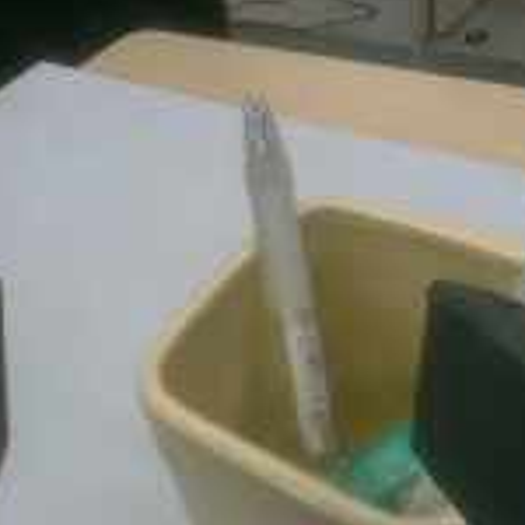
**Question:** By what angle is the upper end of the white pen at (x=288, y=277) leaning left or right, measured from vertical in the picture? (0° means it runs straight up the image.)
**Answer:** 11° left

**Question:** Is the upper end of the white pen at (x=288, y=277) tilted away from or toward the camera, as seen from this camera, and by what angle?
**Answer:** 10° toward

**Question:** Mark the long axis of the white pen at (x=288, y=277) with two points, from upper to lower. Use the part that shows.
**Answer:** (x=252, y=95) and (x=324, y=461)

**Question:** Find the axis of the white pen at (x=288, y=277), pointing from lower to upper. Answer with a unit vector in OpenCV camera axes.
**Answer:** x=-0.19, y=-0.97, z=-0.14

